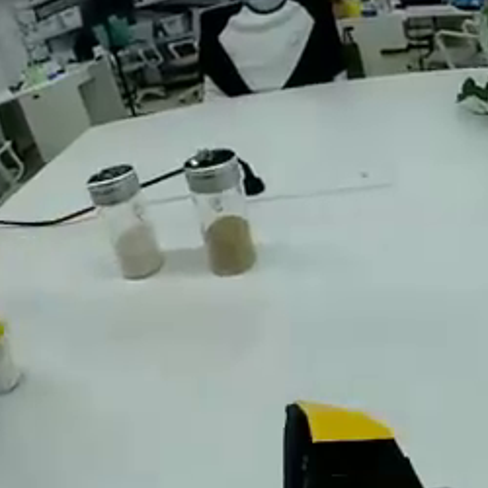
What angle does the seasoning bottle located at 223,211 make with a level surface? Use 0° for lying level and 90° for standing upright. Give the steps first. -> Ends: upper 208,149; lower 236,274
Axis, lower to upper (right, down, forward): [-0.16, -0.84, -0.52]
Up: [-0.16, -0.82, -0.55]
Result: 88°
